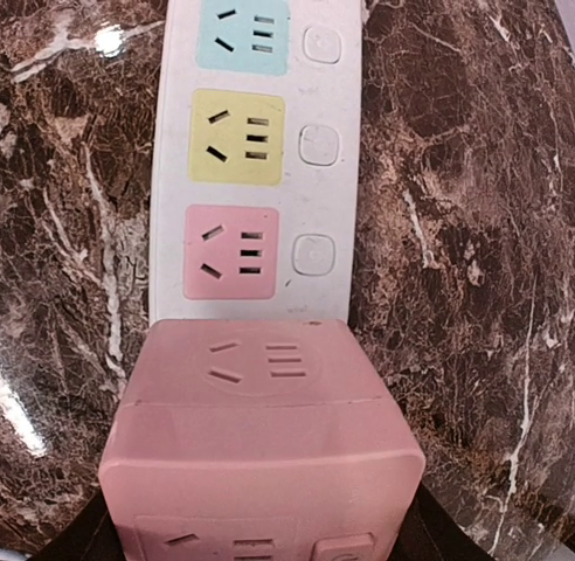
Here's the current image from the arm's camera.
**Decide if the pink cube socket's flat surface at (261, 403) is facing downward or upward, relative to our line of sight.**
Up.

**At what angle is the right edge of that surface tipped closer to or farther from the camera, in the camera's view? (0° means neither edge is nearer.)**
4° farther.

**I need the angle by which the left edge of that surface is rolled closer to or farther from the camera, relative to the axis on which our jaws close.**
3° closer.

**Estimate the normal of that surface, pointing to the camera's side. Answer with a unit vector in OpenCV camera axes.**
[0.06, -0.94, -0.33]

